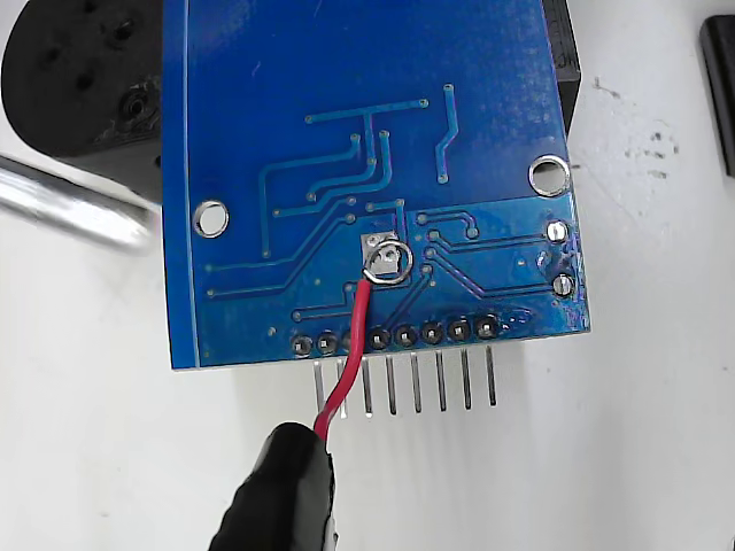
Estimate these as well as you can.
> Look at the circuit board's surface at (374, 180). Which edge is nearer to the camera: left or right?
The right edge
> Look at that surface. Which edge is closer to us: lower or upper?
The lower edge
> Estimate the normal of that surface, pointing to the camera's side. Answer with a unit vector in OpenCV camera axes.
(-0.17, -0.07, -0.98)
